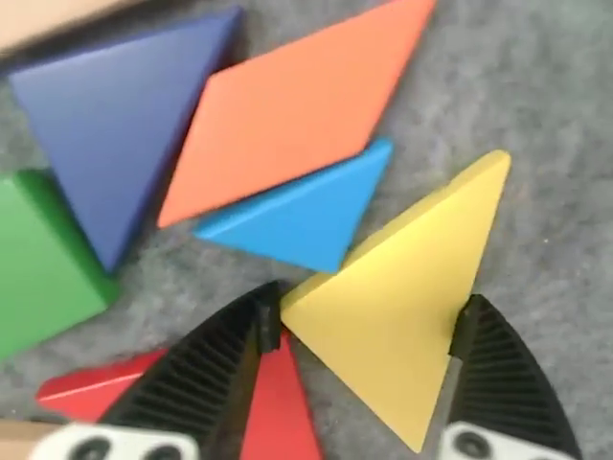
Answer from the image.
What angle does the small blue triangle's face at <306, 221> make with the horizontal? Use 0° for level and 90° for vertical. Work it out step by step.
Normal (right, down, forward): x=0.11, y=0.42, z=-0.90
Up: x=0.06, y=0.40, z=-0.92
Result: 4°
